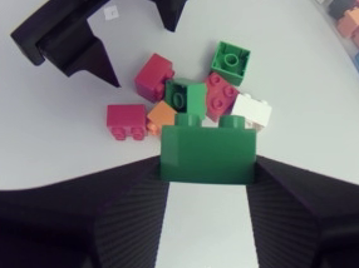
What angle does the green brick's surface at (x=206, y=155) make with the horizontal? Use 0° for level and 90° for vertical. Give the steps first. Normal (right, down, forward): [-0.11, 0.04, -0.99]
Up: [0.03, -0.26, -0.97]
Result: 19°
